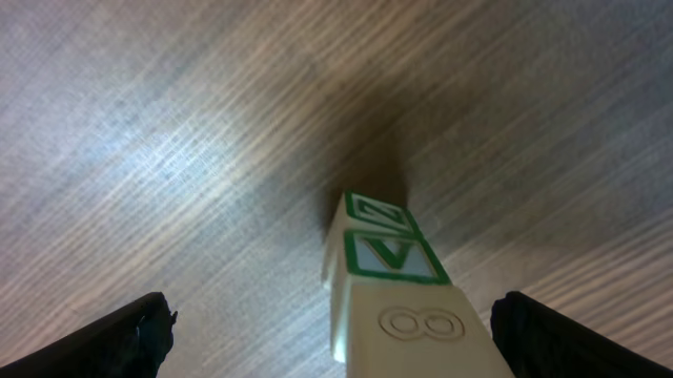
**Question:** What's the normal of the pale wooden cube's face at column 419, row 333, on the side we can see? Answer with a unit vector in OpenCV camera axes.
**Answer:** (0.06, -0.94, -0.35)

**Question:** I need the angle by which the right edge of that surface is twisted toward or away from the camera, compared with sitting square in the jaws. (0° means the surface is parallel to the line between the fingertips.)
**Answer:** Away by 3°

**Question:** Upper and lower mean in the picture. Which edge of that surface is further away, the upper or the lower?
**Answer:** Upper

